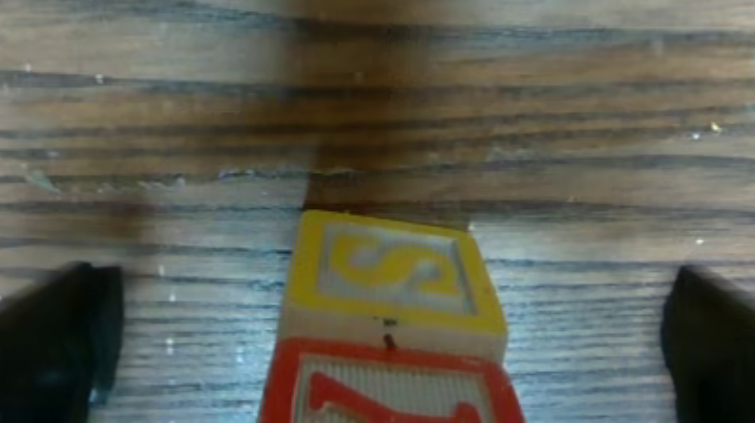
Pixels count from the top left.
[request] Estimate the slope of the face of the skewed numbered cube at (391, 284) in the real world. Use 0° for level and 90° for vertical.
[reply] 88°
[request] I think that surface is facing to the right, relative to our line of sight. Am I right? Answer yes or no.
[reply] Yes
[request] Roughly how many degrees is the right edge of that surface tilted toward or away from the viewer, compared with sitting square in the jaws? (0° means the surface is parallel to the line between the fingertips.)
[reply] 8° away from the viewer
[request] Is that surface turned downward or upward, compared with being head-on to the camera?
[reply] Upward
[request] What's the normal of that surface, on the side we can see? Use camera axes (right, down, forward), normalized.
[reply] x=0.16, y=-0.89, z=-0.43
